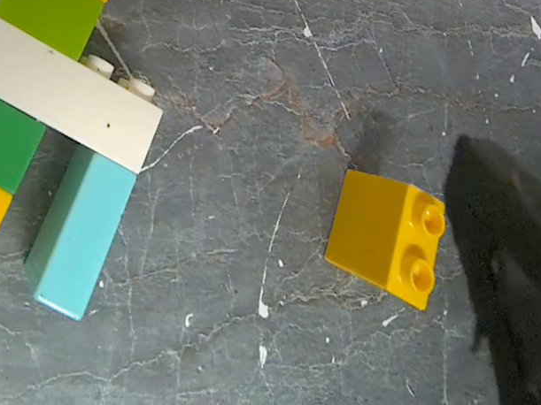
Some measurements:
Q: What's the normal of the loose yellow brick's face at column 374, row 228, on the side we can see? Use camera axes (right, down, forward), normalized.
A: (-0.83, -0.33, -0.45)
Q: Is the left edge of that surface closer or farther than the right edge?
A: Farther
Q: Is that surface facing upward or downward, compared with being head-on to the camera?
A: Up
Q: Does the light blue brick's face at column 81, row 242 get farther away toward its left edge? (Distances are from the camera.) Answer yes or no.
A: No
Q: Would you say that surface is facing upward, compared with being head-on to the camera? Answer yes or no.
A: No
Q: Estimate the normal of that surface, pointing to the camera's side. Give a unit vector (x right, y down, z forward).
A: (0.45, 0.14, -0.88)
